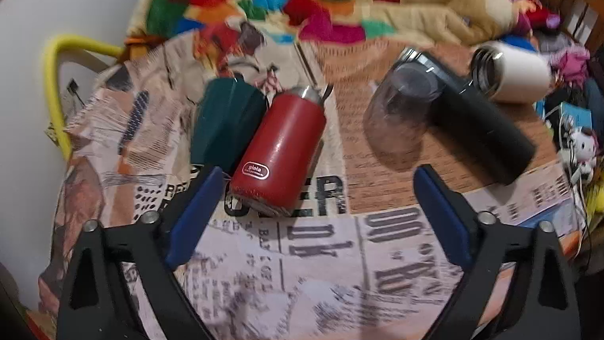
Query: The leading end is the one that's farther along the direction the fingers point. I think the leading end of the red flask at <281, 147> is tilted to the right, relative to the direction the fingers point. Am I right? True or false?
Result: true
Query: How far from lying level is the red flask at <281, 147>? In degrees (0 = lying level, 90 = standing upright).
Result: 1°
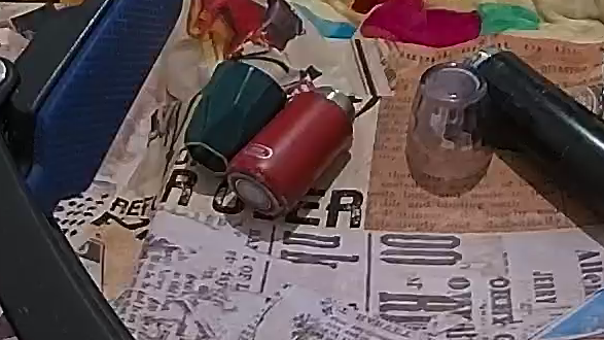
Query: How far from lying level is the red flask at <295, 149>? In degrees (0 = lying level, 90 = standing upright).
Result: 2°
